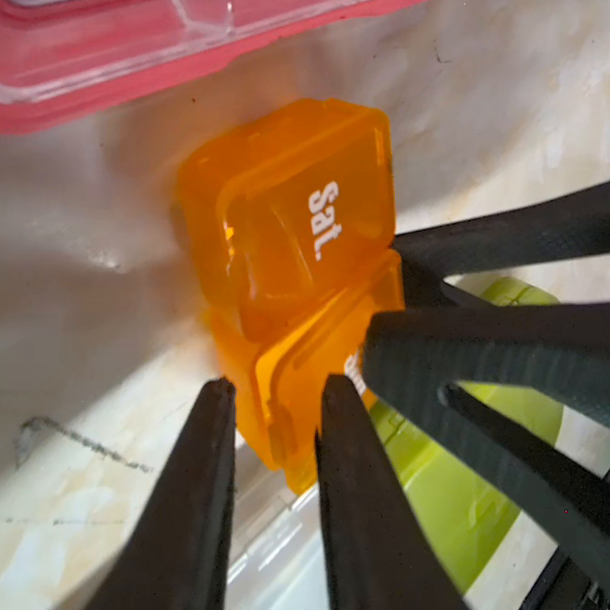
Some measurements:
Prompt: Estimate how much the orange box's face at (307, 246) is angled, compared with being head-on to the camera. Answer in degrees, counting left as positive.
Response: -43

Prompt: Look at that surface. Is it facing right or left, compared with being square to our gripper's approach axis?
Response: right

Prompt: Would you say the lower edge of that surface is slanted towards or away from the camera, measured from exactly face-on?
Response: away

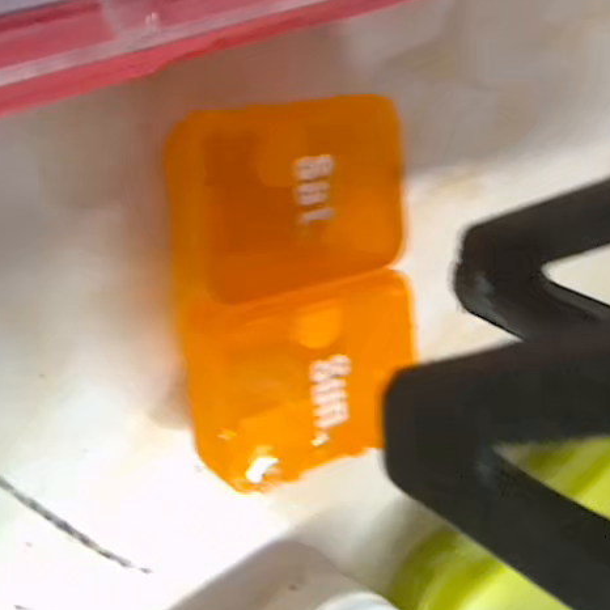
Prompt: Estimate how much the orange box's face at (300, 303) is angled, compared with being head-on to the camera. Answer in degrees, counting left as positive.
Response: -29

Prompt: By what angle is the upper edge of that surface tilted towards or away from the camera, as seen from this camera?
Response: towards by 6°

